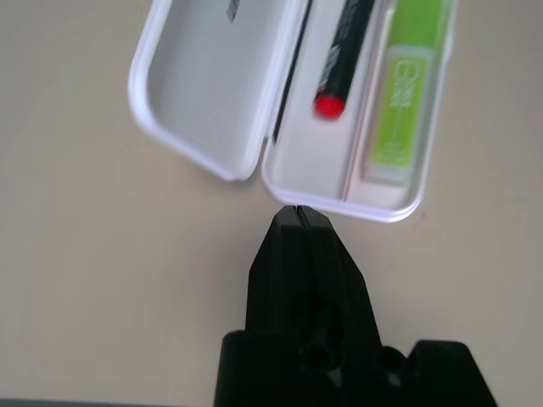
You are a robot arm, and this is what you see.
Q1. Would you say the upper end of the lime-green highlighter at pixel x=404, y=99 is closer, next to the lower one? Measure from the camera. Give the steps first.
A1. Ends: upper x=425, y=0; lower x=387, y=182
Axis, lower to upper (right, down, forward): (0.25, -0.96, 0.13)
Result: No.

